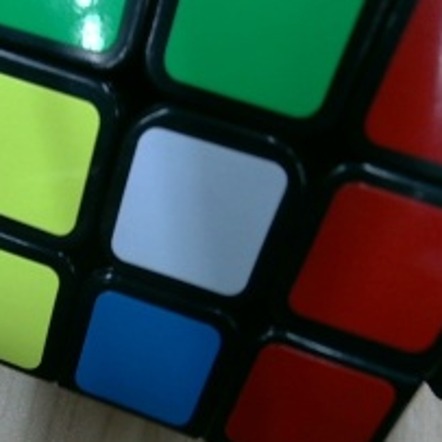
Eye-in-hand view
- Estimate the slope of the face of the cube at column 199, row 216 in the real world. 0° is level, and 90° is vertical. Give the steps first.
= Normal (right, down, forward): [-0.03, 0.34, -0.94]
Up: [0.14, -0.24, -0.96]
Result: 35 degrees
